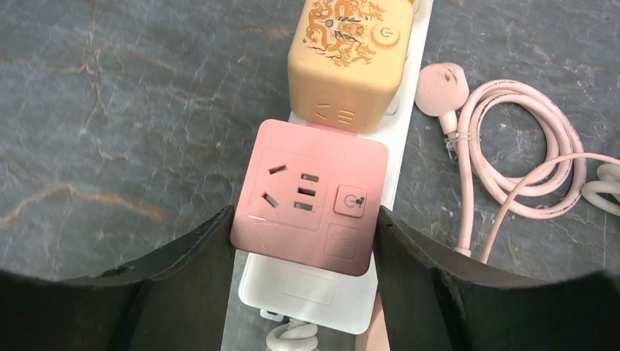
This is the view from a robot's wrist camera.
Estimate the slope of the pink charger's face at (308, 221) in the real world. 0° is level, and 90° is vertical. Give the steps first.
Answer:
Normal (right, down, forward): [0.01, -0.24, -0.97]
Up: [0.04, -0.24, -0.97]
Result: 2°
